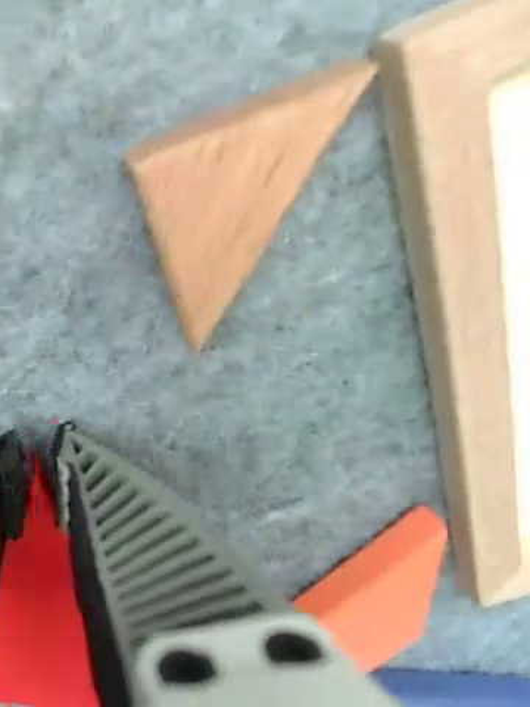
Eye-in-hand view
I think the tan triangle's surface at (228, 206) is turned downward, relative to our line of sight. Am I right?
yes
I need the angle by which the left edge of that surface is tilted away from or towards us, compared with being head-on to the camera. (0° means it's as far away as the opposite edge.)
18° towards
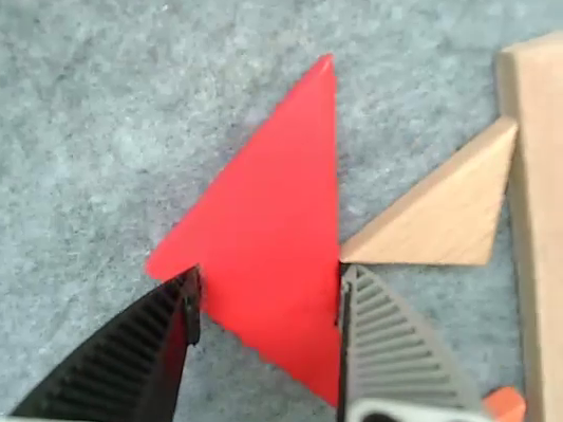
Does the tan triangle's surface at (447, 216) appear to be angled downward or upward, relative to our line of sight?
down
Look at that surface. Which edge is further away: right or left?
right
